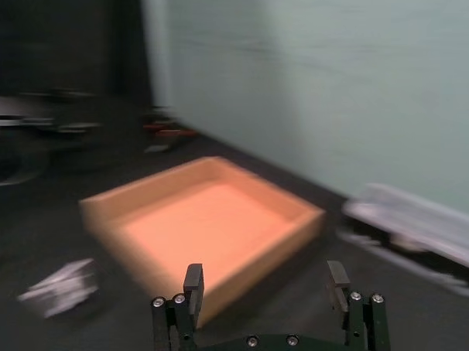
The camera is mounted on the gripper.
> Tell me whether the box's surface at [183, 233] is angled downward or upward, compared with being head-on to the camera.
Upward.
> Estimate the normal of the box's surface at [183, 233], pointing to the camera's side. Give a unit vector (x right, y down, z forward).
(0.10, -0.87, -0.49)
